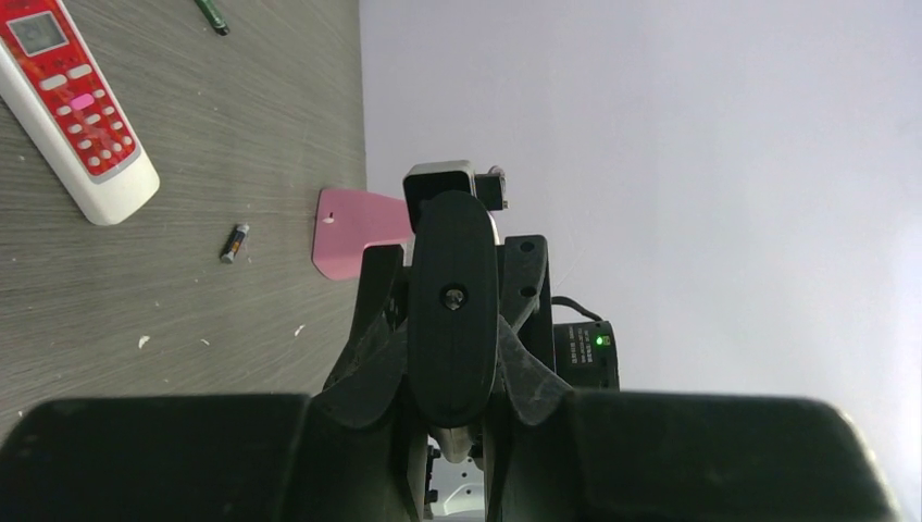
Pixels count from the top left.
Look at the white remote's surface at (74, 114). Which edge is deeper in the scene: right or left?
Right
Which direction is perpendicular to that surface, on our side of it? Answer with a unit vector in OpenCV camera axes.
(0.99, 0.00, -0.14)
